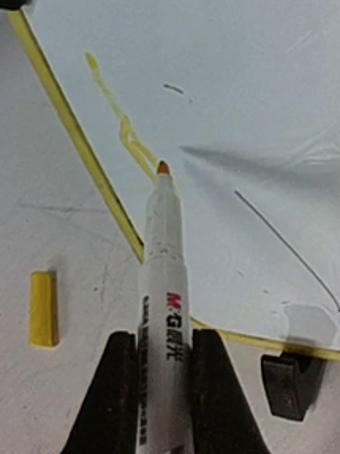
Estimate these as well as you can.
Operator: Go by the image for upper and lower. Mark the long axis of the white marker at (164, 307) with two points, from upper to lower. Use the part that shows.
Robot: (162, 162) and (166, 453)
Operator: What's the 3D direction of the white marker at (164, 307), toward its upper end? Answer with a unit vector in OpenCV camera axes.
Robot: x=-0.02, y=-0.68, z=0.73
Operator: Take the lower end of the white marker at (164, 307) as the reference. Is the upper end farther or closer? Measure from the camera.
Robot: farther
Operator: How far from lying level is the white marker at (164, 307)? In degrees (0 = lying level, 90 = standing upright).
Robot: 20 deg
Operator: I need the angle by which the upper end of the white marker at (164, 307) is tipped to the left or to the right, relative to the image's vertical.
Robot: 1 deg to the left
